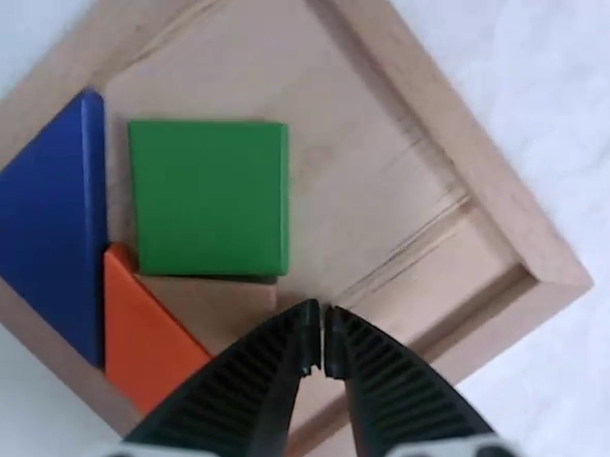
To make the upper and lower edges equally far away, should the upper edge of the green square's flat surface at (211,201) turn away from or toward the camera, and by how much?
Turn it 8° away from the camera.
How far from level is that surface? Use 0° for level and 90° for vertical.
2°.
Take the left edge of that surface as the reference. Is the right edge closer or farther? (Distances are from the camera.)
Closer.
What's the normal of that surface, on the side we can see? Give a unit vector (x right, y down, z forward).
x=-0.07, y=0.19, z=-0.98
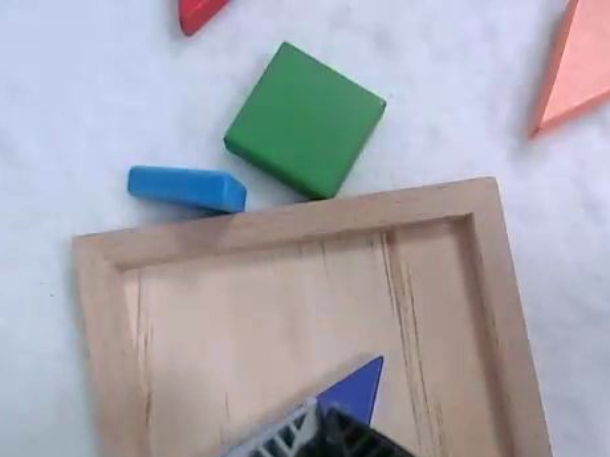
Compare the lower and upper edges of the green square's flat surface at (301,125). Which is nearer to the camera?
Lower.
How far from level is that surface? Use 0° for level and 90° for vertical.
1°.
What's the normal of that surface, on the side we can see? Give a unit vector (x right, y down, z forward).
x=-0.01, y=-0.23, z=-0.97
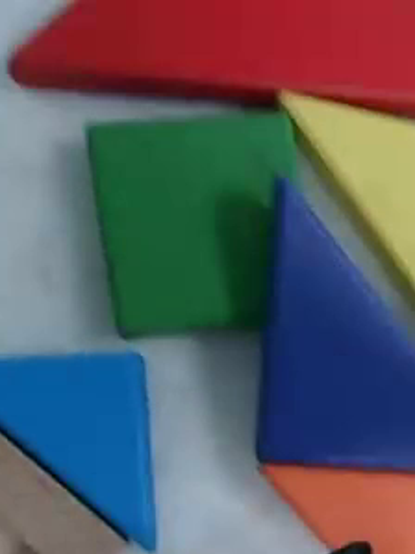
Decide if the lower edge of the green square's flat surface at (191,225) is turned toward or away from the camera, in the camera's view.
Toward.
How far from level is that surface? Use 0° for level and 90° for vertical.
1°.
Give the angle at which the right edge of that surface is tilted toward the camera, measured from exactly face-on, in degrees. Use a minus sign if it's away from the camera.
1
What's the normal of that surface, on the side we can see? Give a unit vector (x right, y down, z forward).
x=-0.01, y=-0.20, z=-0.98
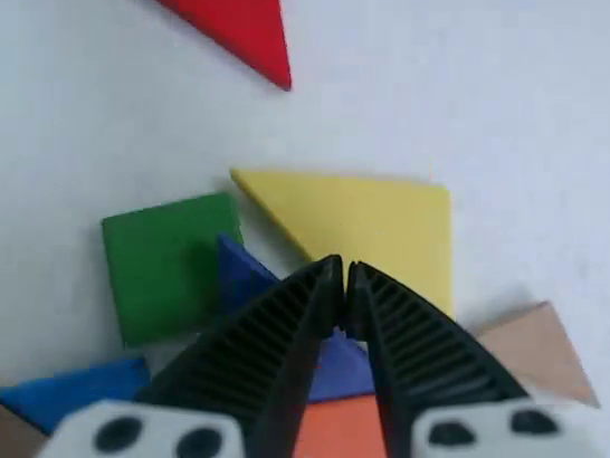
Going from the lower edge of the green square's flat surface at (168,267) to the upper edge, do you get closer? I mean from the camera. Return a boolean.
False
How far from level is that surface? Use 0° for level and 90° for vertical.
1°.
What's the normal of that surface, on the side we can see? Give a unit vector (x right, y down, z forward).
x=0.08, y=-0.21, z=-0.98
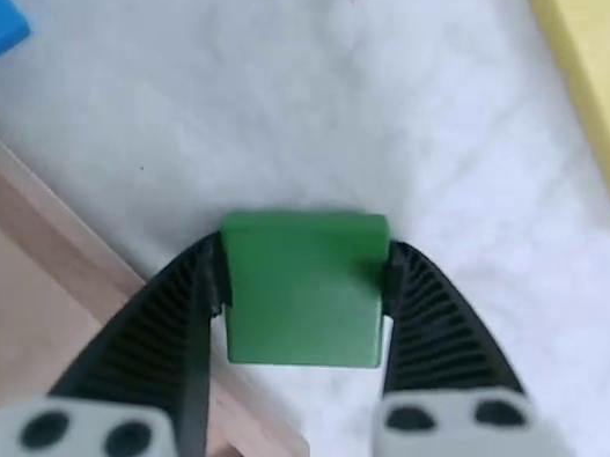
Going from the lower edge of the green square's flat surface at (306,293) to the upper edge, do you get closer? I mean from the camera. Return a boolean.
True
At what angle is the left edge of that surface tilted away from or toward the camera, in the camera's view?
3° away.
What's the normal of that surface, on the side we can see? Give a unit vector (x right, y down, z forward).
x=-0.04, y=0.46, z=-0.89
